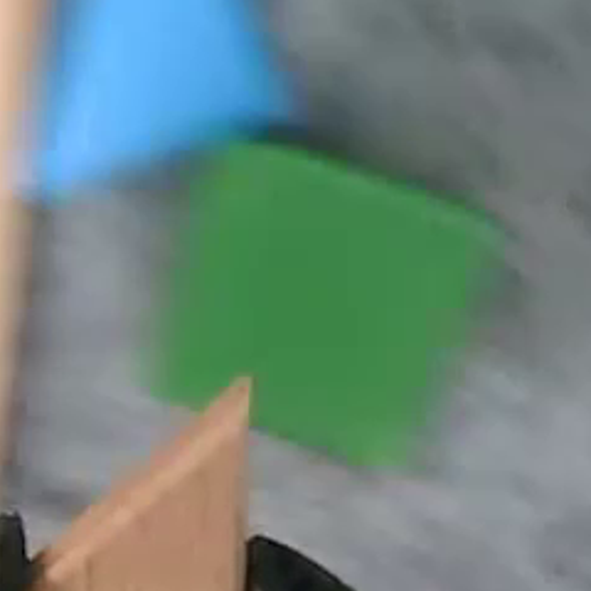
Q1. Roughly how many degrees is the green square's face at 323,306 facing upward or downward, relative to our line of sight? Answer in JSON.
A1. {"direction": "down", "degrees": 22}

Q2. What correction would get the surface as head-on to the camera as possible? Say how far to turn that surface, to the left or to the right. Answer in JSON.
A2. {"turn": "left", "degrees": 5}

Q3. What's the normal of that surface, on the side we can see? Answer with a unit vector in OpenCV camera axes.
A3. [0.06, 0.37, -0.93]

